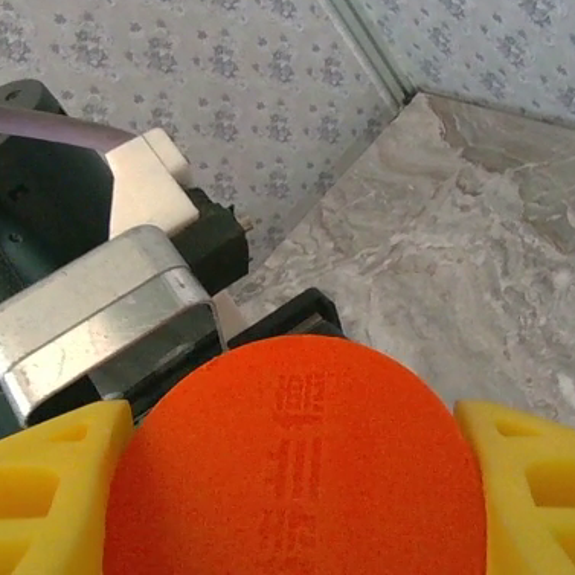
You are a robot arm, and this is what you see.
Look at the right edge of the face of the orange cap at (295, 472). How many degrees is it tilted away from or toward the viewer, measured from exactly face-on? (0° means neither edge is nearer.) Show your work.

Normal (right, down, forward): (-0.09, -0.55, -0.83)
Result: toward by 5°

